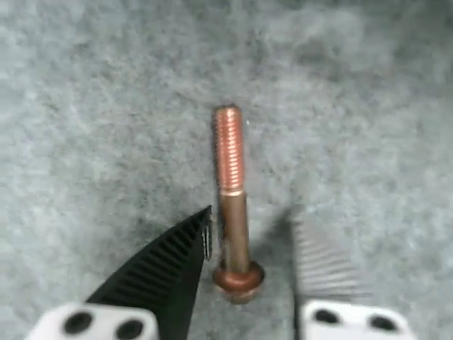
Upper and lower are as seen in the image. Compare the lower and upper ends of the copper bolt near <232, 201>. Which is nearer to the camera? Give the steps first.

Ends: upper <227, 106>; lower <239, 303>
Axis, lower to upper (right, down, forward): x=-0.06, y=-0.94, z=-0.34
Result: upper

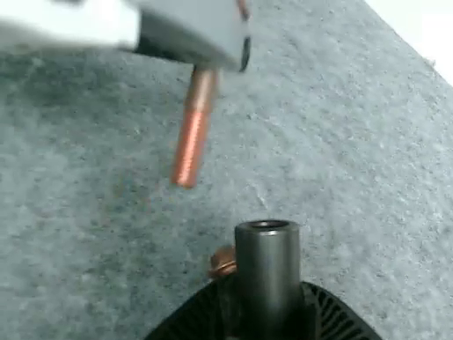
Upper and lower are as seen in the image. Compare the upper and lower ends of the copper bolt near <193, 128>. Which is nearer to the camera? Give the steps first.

Ends: upper <205, 67>; lower <182, 187>
Axis, lower to upper (right, down, forward): x=0.18, y=-0.97, z=0.15
Result: lower

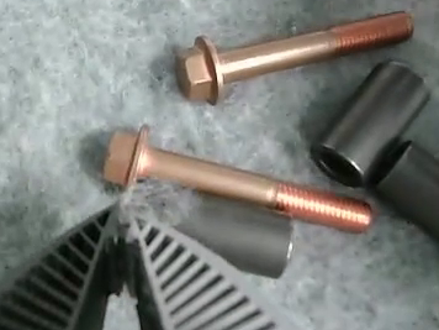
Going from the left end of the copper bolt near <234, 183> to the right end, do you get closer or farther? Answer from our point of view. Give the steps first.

Ends: right <371, 221>; left <107, 149>
Axis, left to right (right, down, forward): x=0.95, y=0.26, z=0.17
Result: farther

